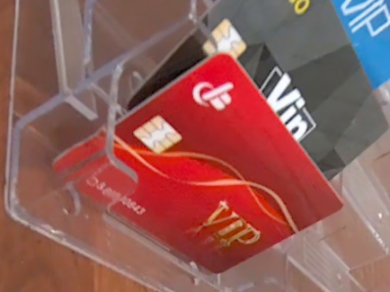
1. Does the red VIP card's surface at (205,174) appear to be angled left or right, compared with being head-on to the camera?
Right
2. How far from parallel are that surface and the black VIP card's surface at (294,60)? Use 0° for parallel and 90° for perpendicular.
33 degrees
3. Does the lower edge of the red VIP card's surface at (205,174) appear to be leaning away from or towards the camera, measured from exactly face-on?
Away from the camera
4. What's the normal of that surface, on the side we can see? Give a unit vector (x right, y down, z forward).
(0.16, 0.72, -0.68)
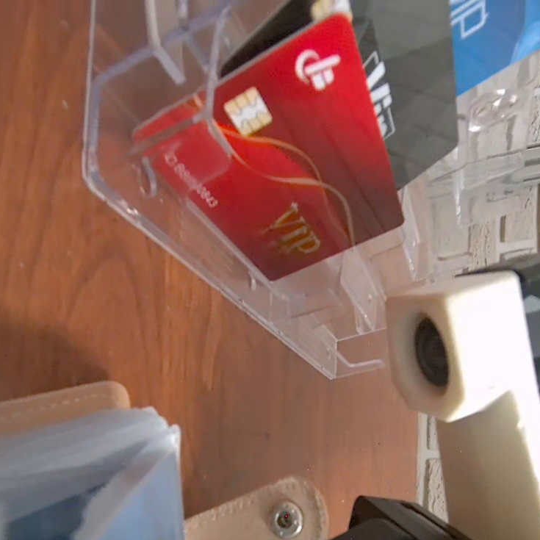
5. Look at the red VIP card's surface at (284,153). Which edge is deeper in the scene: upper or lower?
The lower edge
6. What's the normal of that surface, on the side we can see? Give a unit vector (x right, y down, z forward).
(0.16, 0.82, -0.55)
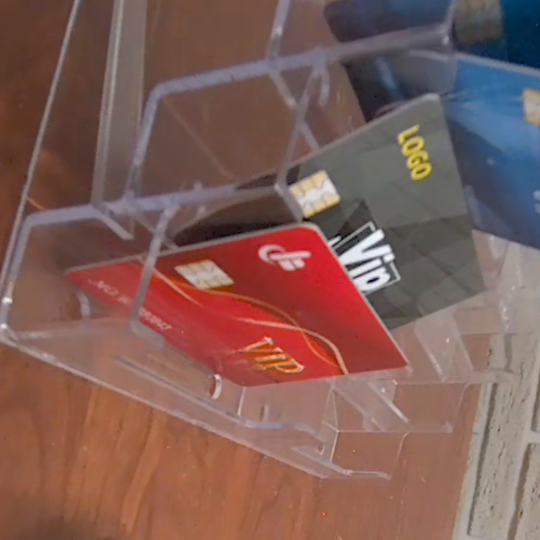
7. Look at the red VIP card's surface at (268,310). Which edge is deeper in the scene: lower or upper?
The lower edge
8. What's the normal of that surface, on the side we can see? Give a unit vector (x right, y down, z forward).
(-0.05, 0.90, -0.43)
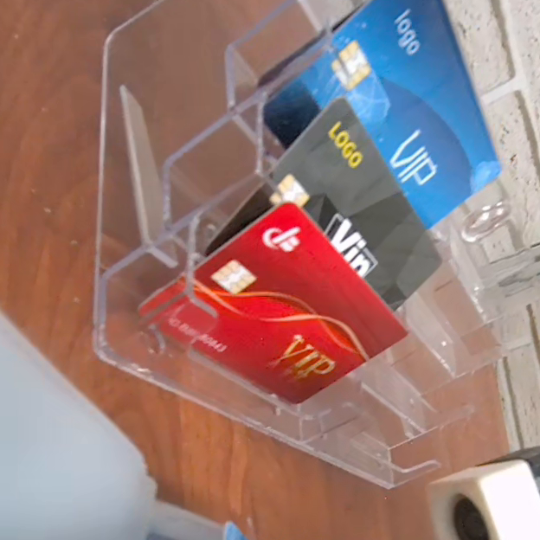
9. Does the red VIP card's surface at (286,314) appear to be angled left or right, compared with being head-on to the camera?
Right
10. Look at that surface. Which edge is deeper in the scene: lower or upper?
The lower edge
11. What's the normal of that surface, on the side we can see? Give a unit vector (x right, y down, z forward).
(0.21, 0.63, -0.74)
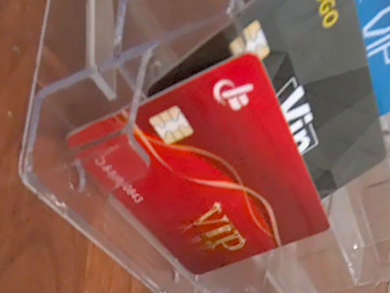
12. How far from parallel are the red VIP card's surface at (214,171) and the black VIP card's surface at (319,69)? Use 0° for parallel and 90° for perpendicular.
22 degrees
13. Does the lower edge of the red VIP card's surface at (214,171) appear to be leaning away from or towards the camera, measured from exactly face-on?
Away from the camera
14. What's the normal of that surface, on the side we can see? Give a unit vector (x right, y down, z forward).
(0.09, 0.74, -0.66)
